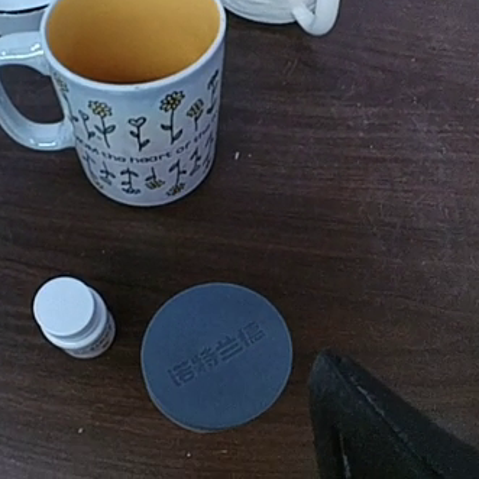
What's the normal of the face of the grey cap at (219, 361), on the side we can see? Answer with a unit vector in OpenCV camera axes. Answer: (0.11, -0.40, -0.91)
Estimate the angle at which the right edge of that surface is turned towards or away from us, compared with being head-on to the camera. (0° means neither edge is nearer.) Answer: Away from us by 5 degrees.
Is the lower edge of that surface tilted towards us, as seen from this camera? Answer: Yes.
